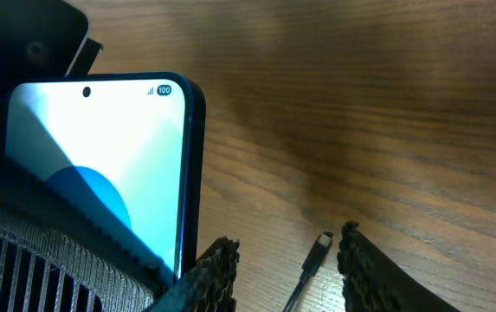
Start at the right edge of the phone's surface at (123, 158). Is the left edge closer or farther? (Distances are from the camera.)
farther
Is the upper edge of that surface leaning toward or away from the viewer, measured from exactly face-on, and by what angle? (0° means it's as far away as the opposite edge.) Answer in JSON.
{"direction": "away", "degrees": 5}
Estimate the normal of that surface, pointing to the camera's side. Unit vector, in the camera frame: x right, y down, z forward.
[-0.40, -0.06, -0.91]
